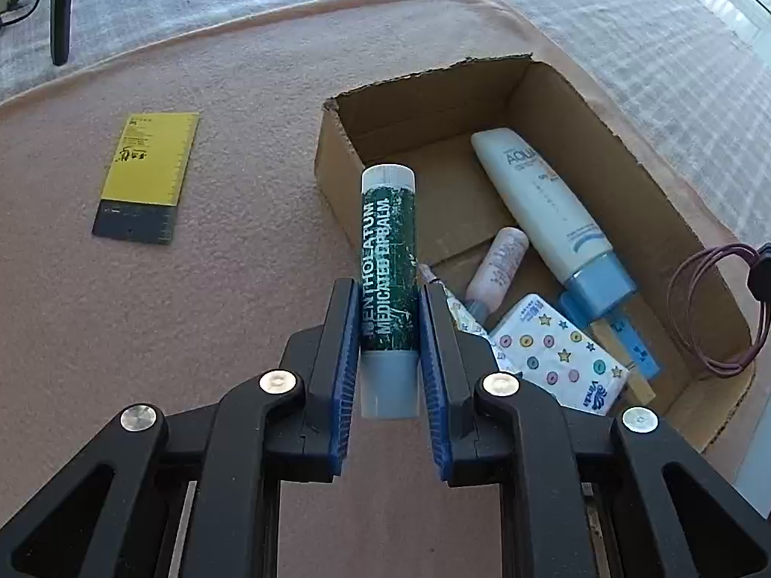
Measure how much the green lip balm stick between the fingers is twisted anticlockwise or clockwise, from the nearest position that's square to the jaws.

1° clockwise

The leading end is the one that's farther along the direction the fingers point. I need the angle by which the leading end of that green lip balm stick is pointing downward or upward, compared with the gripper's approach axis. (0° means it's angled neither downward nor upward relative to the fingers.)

49° upward

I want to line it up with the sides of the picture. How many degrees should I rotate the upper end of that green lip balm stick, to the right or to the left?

0°

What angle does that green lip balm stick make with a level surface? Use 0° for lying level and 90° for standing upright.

12°

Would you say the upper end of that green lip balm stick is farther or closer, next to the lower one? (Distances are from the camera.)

farther

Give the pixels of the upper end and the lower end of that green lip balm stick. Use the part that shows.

(389, 164) and (387, 418)

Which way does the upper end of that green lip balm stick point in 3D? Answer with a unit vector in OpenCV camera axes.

x=0.01, y=-0.98, z=0.20

